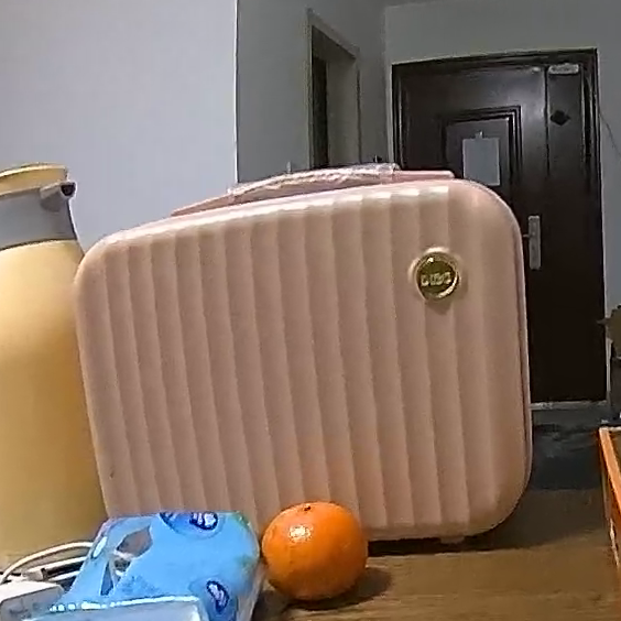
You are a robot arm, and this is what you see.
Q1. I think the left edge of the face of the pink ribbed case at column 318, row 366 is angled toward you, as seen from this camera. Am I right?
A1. no

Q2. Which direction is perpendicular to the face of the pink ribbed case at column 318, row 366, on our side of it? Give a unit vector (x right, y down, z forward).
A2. (-0.27, 0.07, -0.96)

